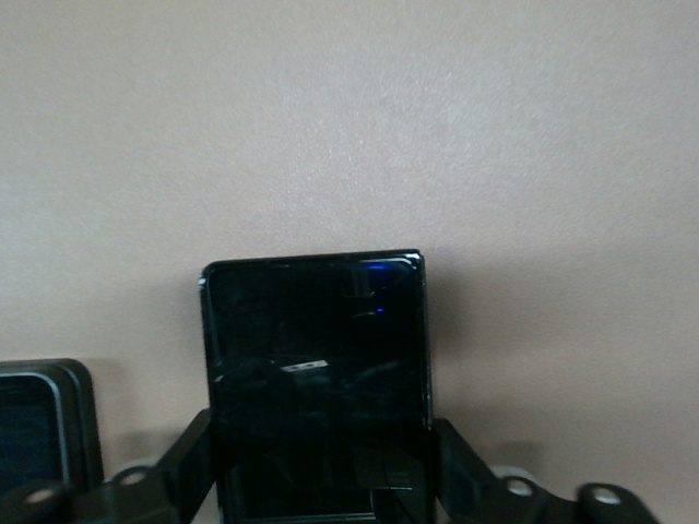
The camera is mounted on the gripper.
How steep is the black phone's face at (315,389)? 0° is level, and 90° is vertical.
2 degrees
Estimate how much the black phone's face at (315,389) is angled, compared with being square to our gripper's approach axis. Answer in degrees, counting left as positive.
2
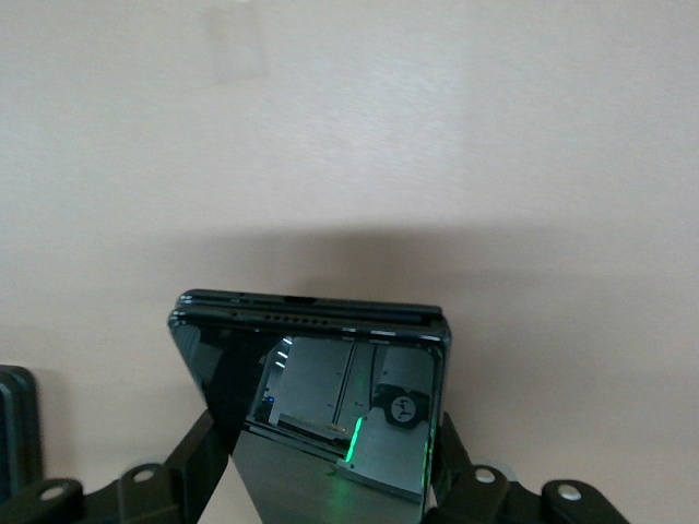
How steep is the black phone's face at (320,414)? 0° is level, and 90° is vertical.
24 degrees
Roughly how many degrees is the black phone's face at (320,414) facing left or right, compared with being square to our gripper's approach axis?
10 degrees left
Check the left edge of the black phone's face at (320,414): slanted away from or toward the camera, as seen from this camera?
away from the camera
